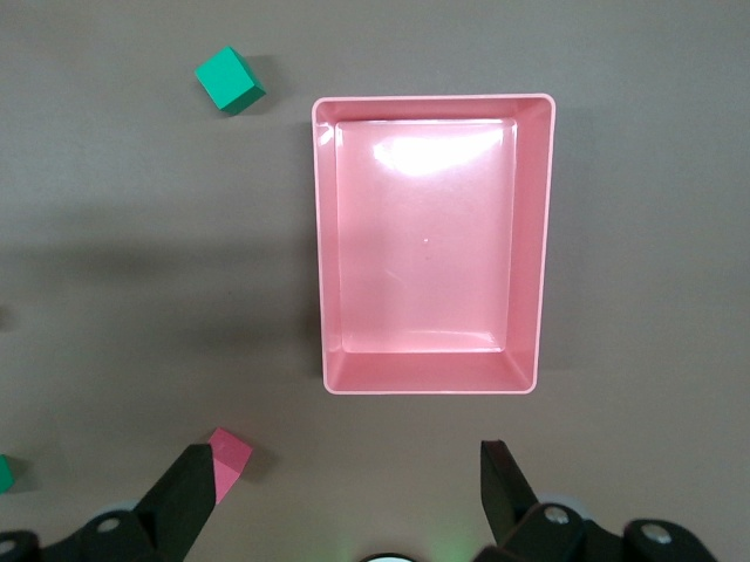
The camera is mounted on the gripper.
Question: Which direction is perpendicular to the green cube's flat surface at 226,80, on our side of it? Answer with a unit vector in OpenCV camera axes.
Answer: x=-0.05, y=0.25, z=-0.97

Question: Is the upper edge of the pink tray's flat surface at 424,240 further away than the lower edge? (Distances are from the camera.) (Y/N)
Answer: N

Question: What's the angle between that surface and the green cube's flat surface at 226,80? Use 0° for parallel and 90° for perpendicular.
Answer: 1 degree

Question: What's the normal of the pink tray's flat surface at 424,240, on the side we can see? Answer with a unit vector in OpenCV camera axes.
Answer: x=-0.05, y=0.23, z=-0.97

